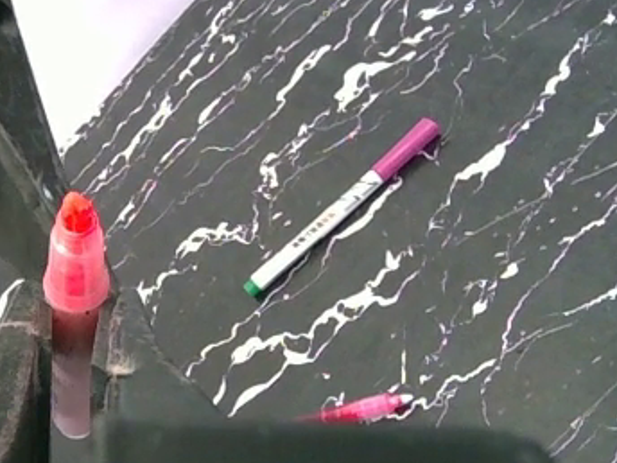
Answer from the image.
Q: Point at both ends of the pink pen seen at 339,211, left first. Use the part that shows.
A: 248,293 and 435,123
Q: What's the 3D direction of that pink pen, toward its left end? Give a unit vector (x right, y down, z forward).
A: x=-0.73, y=0.68, z=0.04
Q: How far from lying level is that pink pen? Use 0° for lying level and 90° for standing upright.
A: 1 degree
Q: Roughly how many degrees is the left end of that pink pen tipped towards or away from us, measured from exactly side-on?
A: 0 degrees
